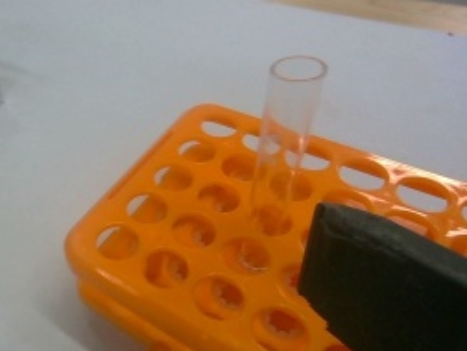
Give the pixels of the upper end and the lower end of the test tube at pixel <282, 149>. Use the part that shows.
<299, 56> and <266, 234>
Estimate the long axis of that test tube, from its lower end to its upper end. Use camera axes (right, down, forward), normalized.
x=0.02, y=-0.65, z=-0.76
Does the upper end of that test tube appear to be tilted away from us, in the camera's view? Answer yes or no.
No
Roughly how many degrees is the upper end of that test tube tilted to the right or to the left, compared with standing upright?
7 degrees to the left
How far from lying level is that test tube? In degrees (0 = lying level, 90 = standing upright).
80 degrees
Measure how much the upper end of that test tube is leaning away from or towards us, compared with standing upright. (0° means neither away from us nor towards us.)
7 degrees towards us
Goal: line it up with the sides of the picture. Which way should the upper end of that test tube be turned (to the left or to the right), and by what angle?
Turn it 10 degrees to the left
